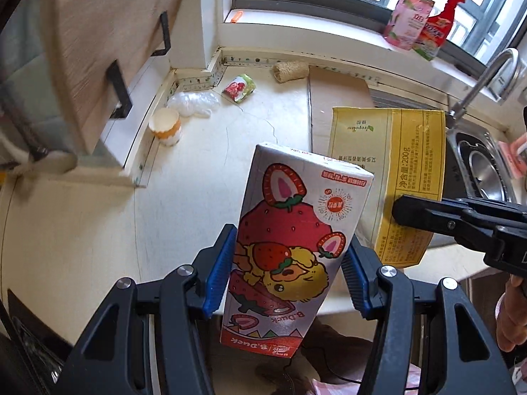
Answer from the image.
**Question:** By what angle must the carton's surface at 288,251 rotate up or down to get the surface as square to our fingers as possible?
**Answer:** turn it down by 5 degrees

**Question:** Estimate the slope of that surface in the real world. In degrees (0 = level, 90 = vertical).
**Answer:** 40 degrees

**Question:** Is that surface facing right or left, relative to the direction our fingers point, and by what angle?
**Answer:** left by 5 degrees

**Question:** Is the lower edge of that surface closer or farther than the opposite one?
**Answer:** farther

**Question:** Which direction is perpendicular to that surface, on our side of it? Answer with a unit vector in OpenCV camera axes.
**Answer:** (-0.16, 0.28, -0.95)

